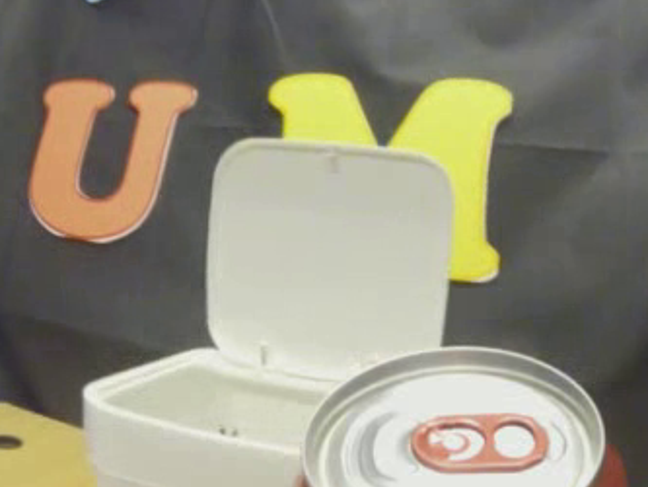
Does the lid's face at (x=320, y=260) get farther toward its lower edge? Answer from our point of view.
Yes
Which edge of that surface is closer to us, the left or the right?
Right
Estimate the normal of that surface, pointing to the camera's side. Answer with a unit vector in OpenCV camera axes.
(-0.27, 0.16, -0.95)
